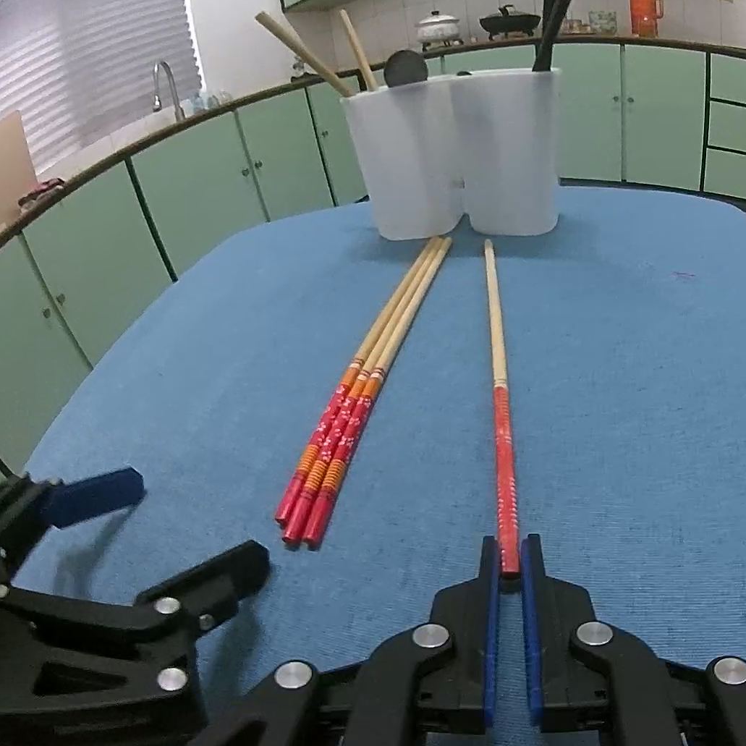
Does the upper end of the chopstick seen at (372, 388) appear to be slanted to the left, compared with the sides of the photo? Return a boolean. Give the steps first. Ends: upper (450, 238); lower (307, 544)
Result: False
